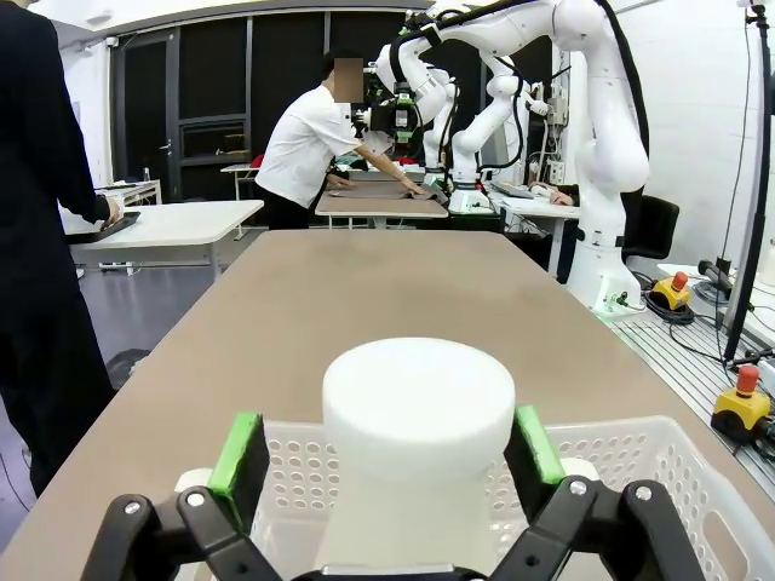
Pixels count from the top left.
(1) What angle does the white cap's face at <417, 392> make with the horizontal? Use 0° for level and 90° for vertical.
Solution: 3 degrees.
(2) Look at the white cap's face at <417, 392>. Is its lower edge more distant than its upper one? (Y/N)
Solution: N
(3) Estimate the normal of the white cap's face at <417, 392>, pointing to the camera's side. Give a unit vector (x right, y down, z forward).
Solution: [0.02, -0.92, -0.39]
